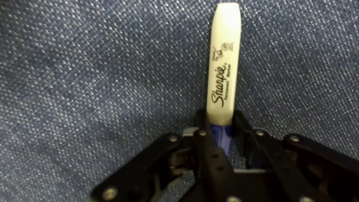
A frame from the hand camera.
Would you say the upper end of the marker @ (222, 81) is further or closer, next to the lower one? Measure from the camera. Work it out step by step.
Ends: upper (227, 2); lower (218, 153)
Axis, lower to upper (right, down, forward): (-0.01, -0.95, -0.31)
Result: closer

